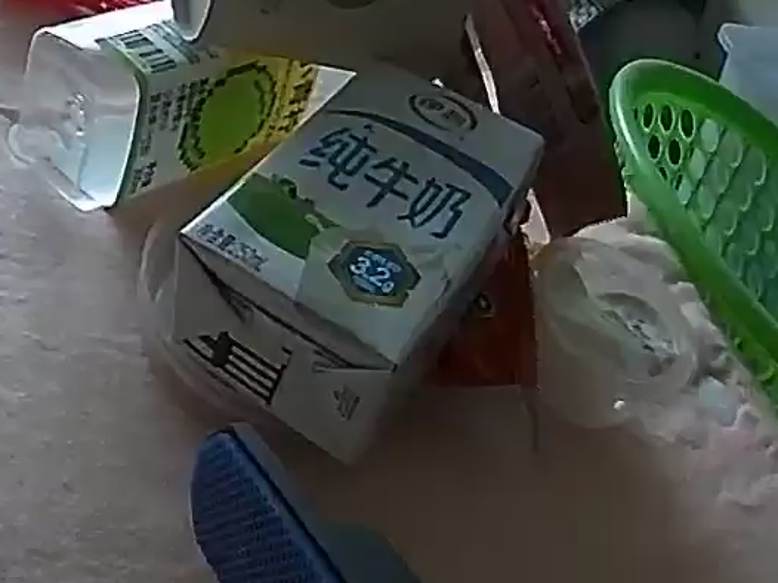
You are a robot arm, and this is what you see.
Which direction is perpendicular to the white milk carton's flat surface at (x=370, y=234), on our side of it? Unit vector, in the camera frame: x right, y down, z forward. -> [0.22, -0.70, -0.68]
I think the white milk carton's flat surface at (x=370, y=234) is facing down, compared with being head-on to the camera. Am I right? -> nope
